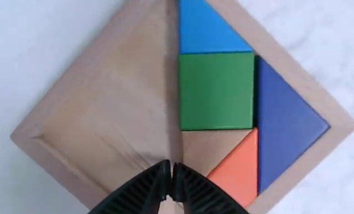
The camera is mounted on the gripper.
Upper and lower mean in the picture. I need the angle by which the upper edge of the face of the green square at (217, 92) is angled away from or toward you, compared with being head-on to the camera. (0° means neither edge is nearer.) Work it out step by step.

Normal (right, down, forward): [-0.01, 0.01, -1.00]
Result: away by 3°

